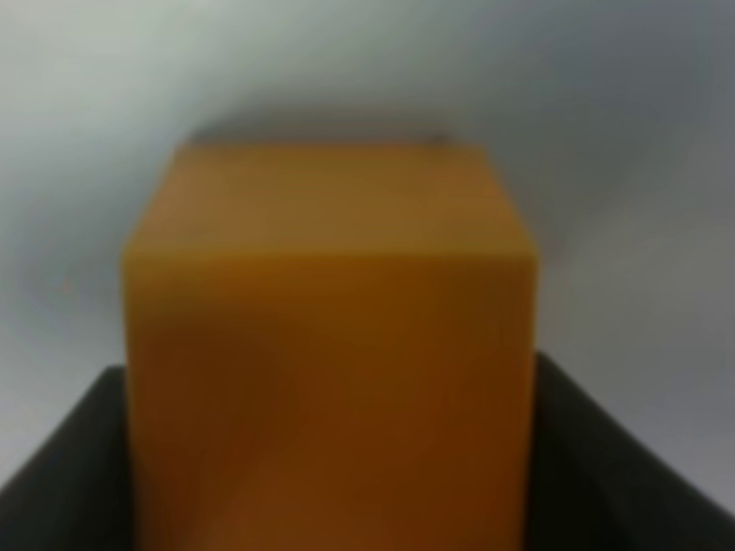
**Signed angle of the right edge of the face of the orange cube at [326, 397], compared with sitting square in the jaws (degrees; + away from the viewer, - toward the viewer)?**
-2

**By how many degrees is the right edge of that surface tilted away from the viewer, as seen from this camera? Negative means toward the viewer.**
3

